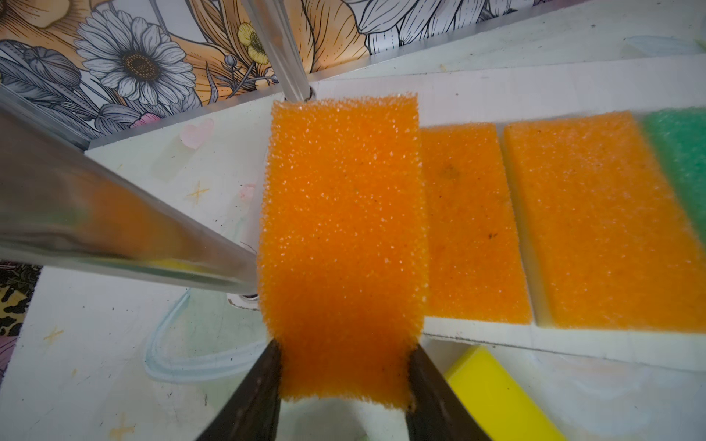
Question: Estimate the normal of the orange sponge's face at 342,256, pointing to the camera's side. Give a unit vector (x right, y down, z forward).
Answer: (-0.03, -0.24, -0.97)

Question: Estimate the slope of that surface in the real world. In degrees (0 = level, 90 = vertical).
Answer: 12 degrees

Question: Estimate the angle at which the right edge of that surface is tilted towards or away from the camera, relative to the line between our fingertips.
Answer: Towards the camera by 4 degrees

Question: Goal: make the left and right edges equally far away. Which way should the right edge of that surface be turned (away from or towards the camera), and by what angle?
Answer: Turn it away from the camera by 4 degrees

